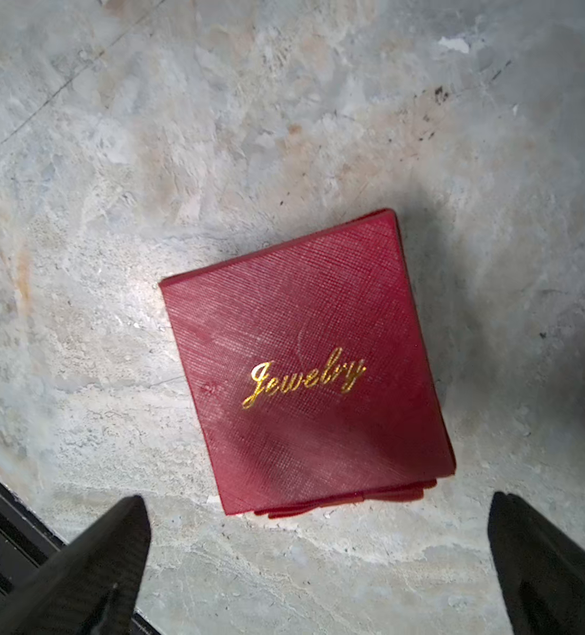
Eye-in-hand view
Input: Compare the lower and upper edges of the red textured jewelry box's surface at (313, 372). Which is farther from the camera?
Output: lower
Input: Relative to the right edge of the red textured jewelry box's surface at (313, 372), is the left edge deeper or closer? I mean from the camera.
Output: deeper
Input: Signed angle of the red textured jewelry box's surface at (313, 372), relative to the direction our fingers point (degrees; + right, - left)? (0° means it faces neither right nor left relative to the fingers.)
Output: -8
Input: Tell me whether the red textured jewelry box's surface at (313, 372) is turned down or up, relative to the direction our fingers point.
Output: up
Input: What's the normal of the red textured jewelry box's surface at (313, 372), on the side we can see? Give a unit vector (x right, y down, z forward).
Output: x=-0.19, y=0.15, z=-0.97
